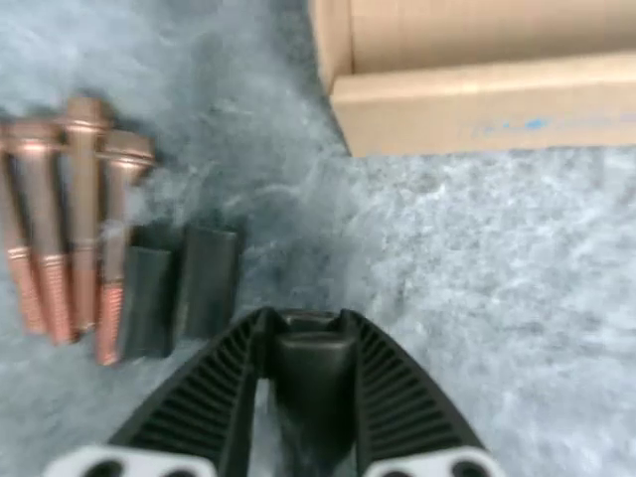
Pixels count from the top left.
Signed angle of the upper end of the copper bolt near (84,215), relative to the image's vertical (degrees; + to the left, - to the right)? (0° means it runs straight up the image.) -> 0
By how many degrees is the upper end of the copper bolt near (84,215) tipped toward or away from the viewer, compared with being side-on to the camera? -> 3° toward.
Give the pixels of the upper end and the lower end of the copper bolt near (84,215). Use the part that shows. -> (84,97) and (84,330)
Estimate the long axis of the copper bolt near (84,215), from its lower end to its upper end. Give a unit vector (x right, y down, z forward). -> x=0.04, y=-1.00, z=-0.08
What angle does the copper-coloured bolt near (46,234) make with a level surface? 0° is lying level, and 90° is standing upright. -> 7°.
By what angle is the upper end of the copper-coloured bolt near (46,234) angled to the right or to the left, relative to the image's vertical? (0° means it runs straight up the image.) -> 8° left.
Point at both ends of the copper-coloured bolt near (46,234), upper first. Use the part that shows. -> (31,120) and (62,343)
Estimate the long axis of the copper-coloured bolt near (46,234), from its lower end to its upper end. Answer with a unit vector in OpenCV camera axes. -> x=-0.11, y=-0.99, z=-0.05
